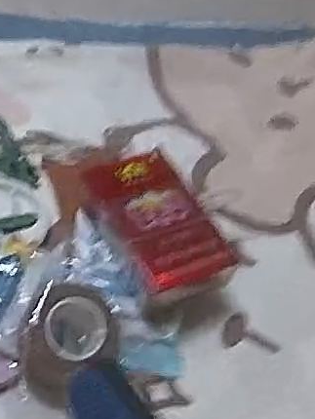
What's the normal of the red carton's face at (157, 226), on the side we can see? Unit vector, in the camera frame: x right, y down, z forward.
(0.23, -0.66, -0.71)
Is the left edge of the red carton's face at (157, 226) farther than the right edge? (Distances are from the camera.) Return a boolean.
false
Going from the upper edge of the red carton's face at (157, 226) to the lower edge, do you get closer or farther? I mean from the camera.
closer
